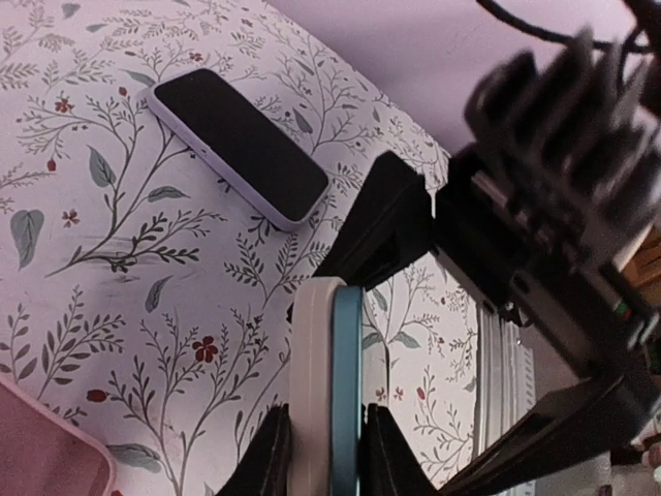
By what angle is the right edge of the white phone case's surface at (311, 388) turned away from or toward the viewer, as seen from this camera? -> 15 degrees toward
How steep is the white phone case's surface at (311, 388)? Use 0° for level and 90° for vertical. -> 49 degrees
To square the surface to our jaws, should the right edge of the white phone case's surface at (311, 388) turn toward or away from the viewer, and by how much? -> Turn it 12 degrees away from the viewer
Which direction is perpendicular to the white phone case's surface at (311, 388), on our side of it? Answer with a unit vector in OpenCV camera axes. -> (-0.20, -0.41, -0.89)
